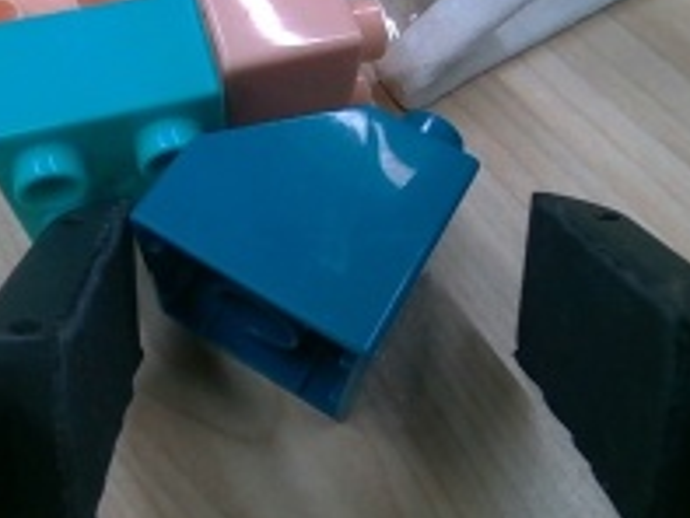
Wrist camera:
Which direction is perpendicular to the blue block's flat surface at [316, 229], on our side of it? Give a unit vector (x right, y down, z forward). (0.06, -0.41, -0.91)
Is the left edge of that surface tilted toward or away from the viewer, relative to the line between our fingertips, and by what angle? 3 degrees away from the viewer
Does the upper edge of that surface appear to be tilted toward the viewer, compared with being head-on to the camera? no
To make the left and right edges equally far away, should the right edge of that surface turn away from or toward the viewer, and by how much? turn it 2 degrees toward the viewer
